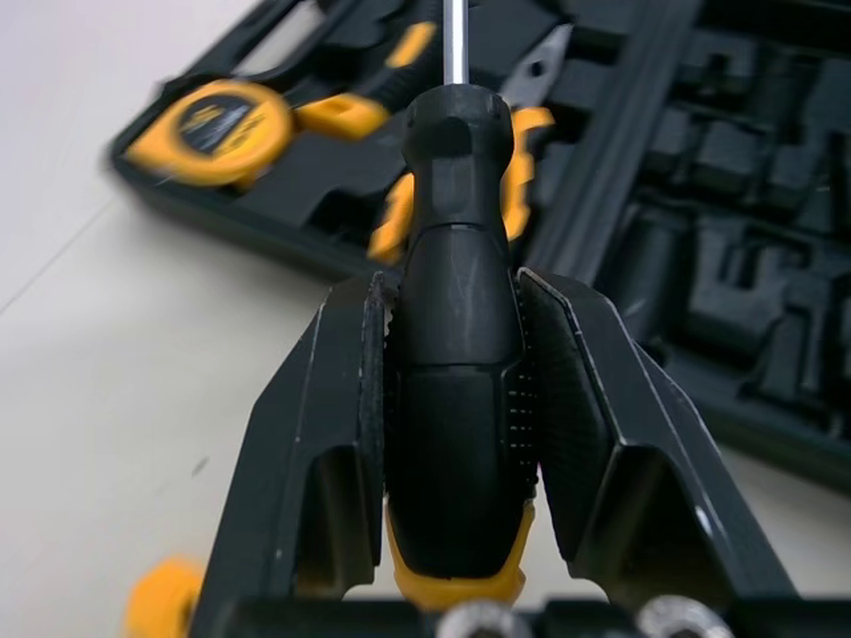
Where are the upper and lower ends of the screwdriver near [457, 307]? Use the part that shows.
[453, 0] and [460, 609]

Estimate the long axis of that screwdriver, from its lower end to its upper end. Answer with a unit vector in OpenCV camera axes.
[0.02, -0.90, 0.44]

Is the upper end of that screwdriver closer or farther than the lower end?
farther

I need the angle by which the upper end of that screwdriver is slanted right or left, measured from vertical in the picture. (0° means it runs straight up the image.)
left by 1°

